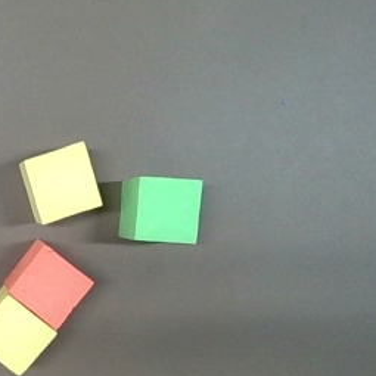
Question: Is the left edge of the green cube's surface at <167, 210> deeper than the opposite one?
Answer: no

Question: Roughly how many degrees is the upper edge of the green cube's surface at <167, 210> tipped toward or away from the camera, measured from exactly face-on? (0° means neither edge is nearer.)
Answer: toward by 3 degrees

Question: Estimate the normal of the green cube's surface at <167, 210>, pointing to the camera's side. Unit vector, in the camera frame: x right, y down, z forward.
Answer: x=0.34, y=0.01, z=-0.94

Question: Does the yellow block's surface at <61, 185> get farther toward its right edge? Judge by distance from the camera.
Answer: yes

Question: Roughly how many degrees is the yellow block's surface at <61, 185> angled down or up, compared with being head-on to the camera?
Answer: 0 degrees

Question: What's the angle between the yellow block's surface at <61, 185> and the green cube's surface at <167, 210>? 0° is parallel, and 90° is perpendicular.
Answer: 1 degree

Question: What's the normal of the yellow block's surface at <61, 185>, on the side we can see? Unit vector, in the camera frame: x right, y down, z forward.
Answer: x=0.35, y=0.01, z=-0.94

